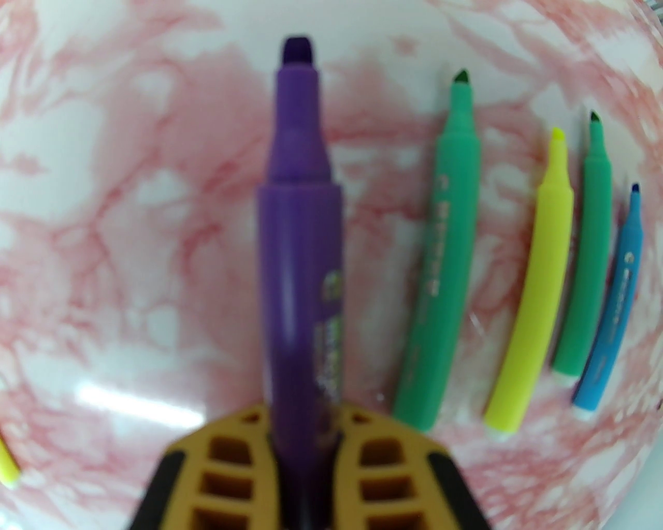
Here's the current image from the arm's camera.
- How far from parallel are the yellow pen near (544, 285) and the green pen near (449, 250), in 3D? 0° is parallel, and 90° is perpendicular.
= 4°
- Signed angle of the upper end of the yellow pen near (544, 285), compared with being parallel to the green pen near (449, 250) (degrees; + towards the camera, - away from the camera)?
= -4
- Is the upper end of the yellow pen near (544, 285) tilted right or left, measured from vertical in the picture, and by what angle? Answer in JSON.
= {"direction": "right", "degrees": 11}
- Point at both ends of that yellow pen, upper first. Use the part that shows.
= (556, 127) and (497, 437)
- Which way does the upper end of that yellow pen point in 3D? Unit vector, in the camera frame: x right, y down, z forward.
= [0.21, -0.98, -0.03]
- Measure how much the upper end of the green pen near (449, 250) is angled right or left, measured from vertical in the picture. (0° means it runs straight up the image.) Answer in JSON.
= {"direction": "right", "degrees": 8}
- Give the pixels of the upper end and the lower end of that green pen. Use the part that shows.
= (458, 69) and (411, 428)
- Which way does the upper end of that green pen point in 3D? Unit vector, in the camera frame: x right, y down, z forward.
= [0.14, -0.99, -0.06]
